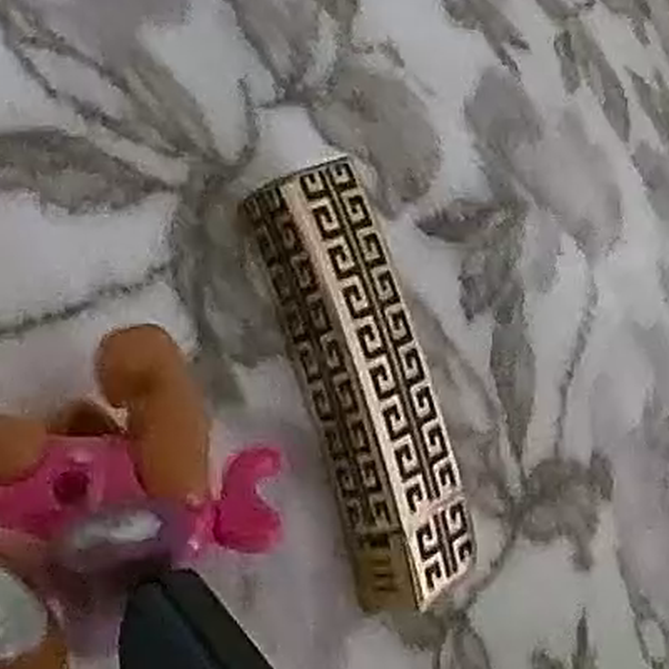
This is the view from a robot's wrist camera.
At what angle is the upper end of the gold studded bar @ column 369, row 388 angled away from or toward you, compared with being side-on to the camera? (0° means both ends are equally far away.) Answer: 5 degrees toward me
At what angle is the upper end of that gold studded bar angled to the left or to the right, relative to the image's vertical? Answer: 17 degrees to the left
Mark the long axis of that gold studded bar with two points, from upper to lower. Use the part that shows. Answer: column 293, row 173 and column 425, row 609
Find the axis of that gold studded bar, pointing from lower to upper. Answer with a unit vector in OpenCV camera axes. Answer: x=-0.34, y=-0.94, z=-0.03
